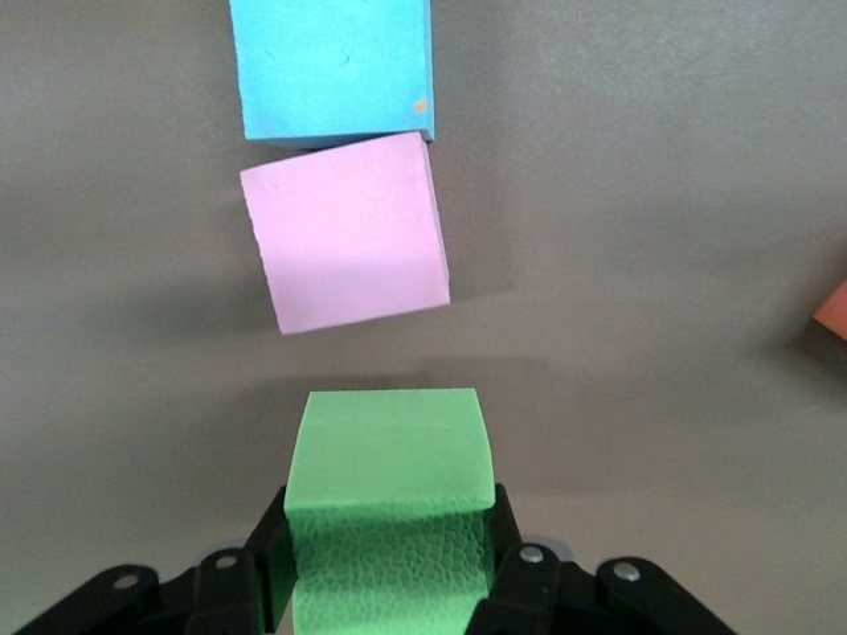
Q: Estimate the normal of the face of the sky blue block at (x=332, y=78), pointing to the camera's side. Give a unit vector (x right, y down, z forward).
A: [-0.04, 0.28, -0.96]
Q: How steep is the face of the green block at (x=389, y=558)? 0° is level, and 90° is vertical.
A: 6°
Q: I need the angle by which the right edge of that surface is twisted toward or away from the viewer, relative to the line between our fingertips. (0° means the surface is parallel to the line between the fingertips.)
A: Away from the viewer by 1°
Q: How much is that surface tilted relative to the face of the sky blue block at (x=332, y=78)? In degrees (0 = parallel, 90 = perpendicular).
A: 5°
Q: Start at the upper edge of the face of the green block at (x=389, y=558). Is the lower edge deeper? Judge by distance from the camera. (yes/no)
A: Yes
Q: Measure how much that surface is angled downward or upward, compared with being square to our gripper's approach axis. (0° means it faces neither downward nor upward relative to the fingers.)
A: Downward by 6°
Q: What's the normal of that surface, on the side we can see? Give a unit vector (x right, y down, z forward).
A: [0.03, 0.21, -0.98]
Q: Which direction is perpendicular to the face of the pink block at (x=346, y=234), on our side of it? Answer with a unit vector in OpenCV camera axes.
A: [-0.05, 0.28, -0.96]
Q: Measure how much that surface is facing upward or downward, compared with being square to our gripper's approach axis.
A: Downward by 10°
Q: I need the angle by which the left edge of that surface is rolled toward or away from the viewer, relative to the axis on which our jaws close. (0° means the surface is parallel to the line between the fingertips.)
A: Away from the viewer by 3°
